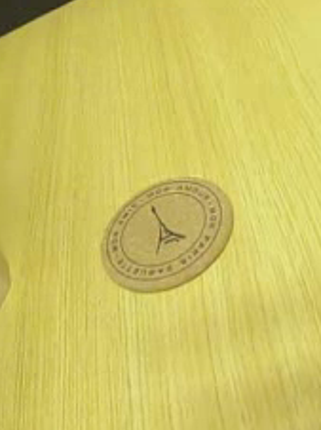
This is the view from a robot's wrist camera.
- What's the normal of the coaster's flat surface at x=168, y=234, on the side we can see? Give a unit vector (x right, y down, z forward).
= [-0.45, -0.60, -0.66]
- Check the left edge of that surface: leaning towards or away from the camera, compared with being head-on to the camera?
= away from the camera
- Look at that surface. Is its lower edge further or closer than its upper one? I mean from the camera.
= closer
